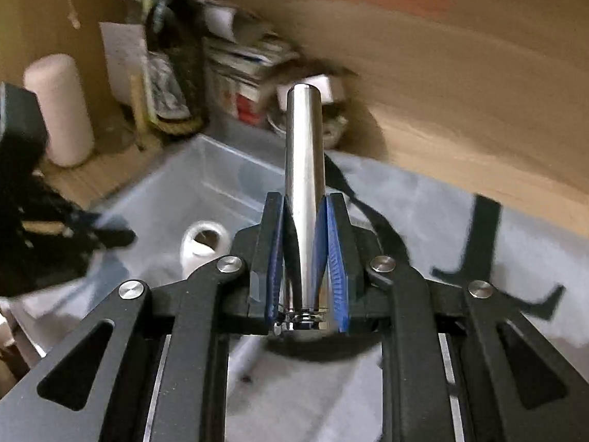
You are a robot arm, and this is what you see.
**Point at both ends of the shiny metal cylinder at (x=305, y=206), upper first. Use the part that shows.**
(x=307, y=84) and (x=303, y=328)

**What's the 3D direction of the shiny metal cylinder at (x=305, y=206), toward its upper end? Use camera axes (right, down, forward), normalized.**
[0.03, -0.93, 0.35]

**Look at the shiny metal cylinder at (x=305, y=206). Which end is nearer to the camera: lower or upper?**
lower

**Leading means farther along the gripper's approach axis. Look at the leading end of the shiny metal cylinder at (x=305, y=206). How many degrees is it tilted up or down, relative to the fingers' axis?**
37 degrees up

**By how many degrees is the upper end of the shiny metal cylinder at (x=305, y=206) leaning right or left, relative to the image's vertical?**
1 degree right

